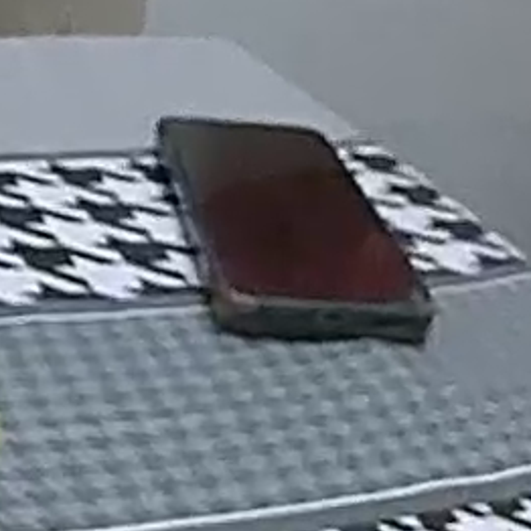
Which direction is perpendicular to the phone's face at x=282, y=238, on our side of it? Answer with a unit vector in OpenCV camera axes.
(0.17, -0.88, -0.43)
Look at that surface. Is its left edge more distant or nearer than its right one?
Nearer
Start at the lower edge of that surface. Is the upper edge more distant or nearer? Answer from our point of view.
More distant
